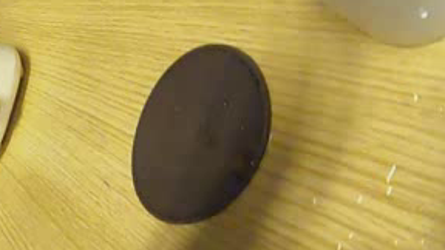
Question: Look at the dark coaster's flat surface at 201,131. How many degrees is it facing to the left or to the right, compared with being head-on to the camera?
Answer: 42° left

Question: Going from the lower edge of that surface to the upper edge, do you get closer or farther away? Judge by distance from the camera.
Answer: farther away

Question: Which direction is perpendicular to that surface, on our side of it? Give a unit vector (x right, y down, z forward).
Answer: x=-0.63, y=-0.19, z=-0.75

